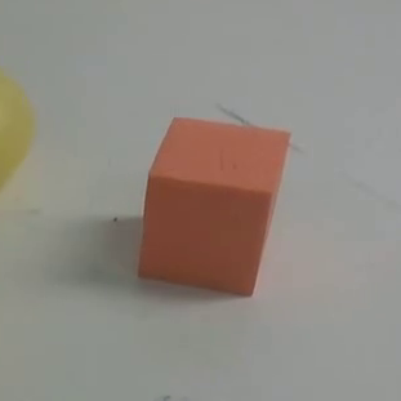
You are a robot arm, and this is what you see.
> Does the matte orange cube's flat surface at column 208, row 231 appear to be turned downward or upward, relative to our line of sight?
down
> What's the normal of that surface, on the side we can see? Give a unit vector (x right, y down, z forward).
(-0.16, 0.52, -0.84)
